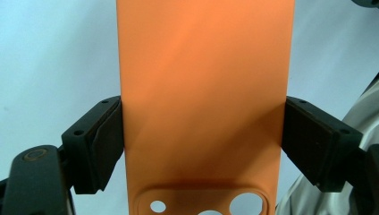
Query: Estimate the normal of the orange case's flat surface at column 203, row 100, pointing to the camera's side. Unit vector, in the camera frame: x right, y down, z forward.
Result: [0.02, 0.18, -0.98]
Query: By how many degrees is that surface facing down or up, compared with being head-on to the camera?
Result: Down by 9 degrees
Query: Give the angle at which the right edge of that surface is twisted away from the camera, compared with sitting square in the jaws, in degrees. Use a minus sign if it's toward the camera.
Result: 1
